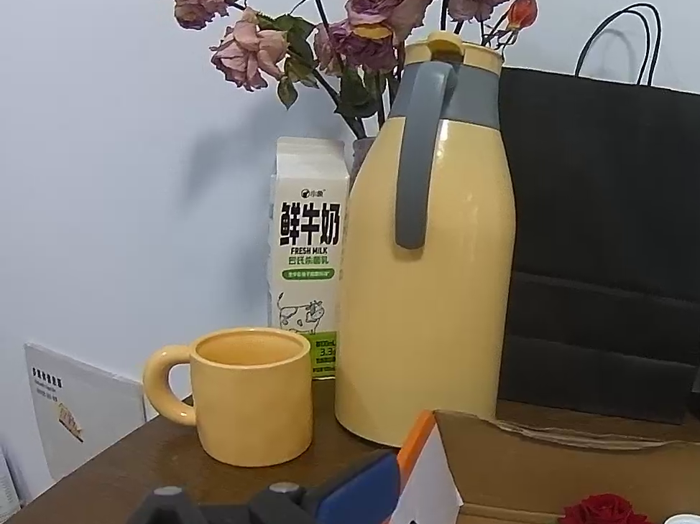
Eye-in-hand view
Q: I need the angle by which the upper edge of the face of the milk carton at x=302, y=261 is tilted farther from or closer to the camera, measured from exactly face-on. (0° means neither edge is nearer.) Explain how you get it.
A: Normal (right, down, forward): [0.16, 0.14, -0.98]
Result: 8° closer.
